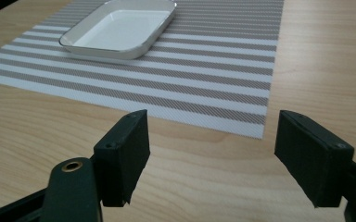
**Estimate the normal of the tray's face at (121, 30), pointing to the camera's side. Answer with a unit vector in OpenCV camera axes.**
x=-0.21, y=-0.61, z=-0.76

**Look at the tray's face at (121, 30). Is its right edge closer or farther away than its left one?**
Closer

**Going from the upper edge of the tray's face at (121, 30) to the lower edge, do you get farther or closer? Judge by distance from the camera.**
Closer

